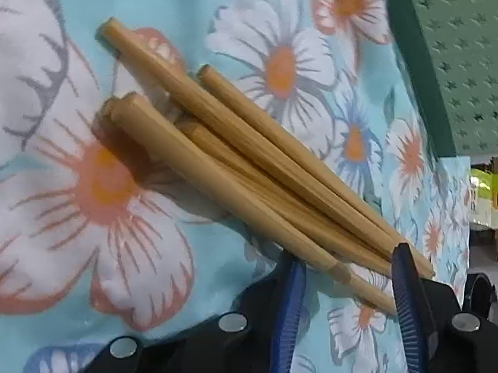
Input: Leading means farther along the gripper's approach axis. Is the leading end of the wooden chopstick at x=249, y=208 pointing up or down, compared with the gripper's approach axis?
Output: down
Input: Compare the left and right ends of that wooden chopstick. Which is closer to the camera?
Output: left
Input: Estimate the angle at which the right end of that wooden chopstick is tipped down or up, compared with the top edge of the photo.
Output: down by 37°
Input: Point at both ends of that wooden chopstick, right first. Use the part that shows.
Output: x=397, y=308 and x=111, y=95
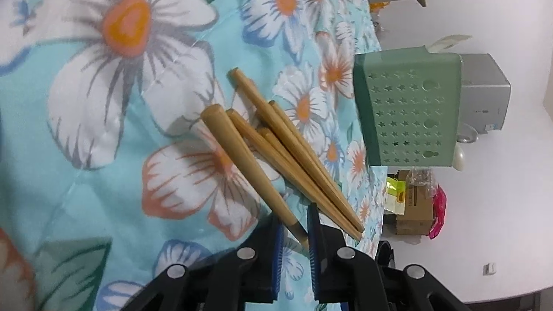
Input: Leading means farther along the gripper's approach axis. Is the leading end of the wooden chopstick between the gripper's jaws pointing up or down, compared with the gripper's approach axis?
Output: down
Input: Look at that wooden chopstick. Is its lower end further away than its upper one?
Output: yes
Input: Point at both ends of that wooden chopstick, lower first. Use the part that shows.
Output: x=308, y=243 and x=207, y=106
